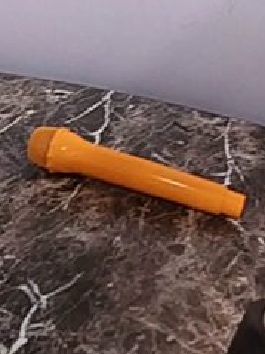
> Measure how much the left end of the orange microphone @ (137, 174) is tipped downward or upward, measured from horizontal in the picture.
upward by 17 deg
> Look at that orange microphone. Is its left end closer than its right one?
no
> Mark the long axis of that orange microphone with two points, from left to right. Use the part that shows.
(29, 142) and (244, 209)
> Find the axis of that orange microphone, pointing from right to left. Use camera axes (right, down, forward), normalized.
(-0.94, -0.29, 0.17)
